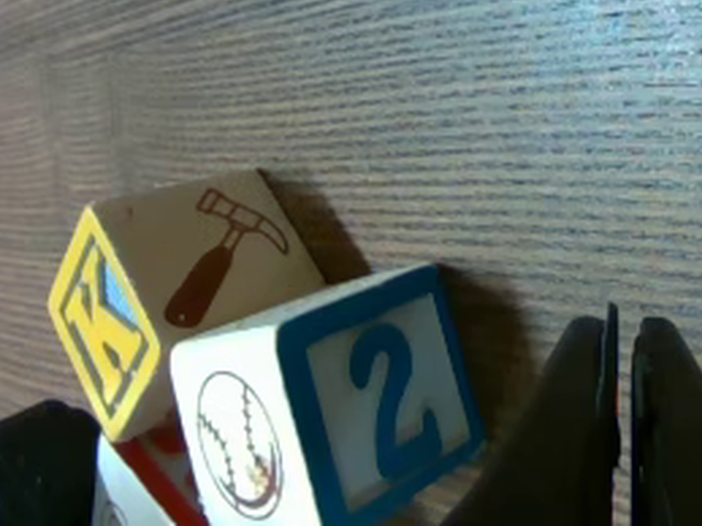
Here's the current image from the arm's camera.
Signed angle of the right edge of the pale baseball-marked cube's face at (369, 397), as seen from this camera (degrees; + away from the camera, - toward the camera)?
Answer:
35
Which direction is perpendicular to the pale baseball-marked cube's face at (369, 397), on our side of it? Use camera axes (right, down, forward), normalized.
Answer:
(0.55, -0.10, -0.83)
